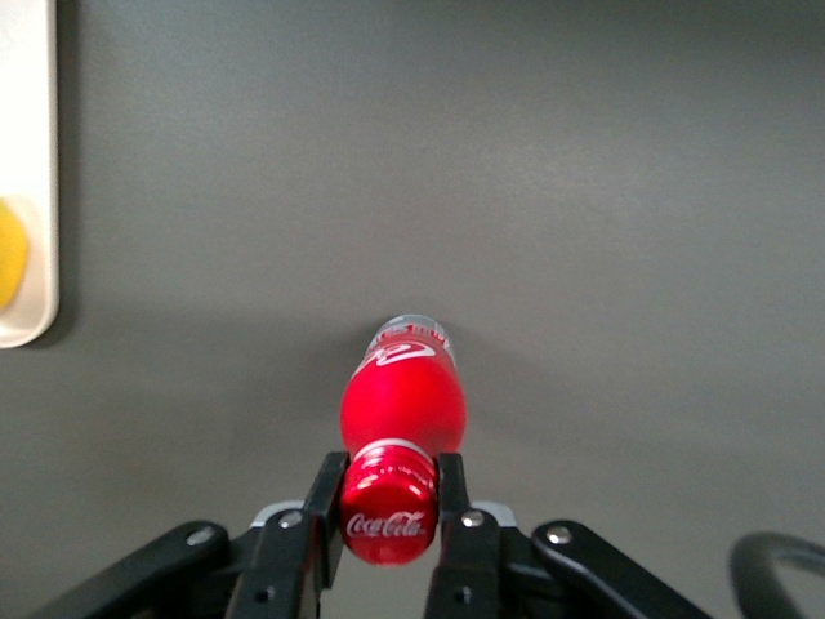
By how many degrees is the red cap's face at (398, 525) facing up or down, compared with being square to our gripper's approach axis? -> Down by 1 deg.
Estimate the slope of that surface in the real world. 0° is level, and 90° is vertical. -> 1 deg.
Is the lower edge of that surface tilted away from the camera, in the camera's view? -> Yes.
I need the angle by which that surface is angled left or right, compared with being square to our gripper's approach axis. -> 0 deg.
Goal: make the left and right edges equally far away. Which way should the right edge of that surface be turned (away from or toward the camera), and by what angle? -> Turn it away from the camera by 2 deg.
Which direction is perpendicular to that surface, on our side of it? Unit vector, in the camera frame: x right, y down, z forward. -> x=-0.01, y=0.14, z=-0.99
